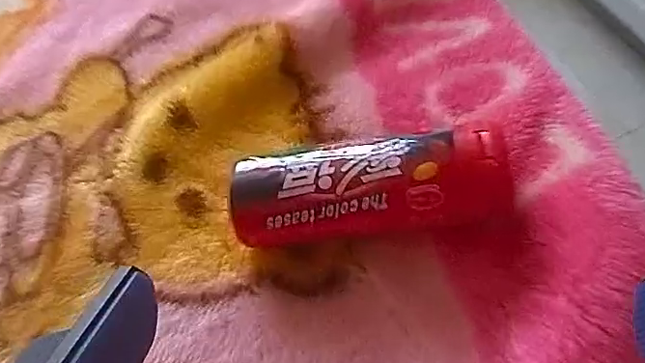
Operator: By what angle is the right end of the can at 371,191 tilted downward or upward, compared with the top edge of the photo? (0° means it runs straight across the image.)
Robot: 8° up
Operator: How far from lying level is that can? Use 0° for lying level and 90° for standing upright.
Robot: 1°
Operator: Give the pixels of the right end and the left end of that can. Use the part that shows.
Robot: 513,170 and 229,209
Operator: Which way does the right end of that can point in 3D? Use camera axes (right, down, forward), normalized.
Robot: [0.97, -0.13, -0.19]
